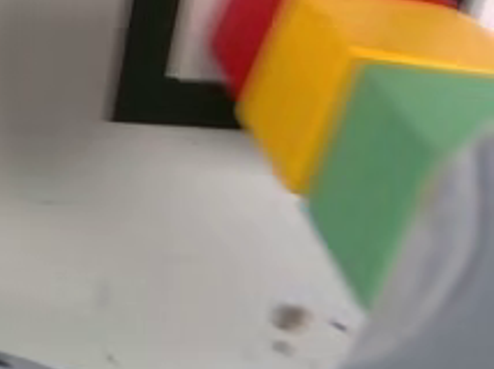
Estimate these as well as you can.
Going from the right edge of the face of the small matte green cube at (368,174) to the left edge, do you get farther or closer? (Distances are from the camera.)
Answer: Farther
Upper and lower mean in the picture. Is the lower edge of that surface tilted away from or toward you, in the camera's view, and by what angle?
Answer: Toward by 7 degrees
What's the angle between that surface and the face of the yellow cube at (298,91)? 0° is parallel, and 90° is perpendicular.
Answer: 5 degrees
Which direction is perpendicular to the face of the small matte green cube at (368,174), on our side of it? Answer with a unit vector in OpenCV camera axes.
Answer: [-0.89, -0.06, -0.45]
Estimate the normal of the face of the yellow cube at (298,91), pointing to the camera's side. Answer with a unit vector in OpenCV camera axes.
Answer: [-0.91, -0.13, -0.40]
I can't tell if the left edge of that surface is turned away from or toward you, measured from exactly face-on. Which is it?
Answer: Away
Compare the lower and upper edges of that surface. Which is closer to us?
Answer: Lower
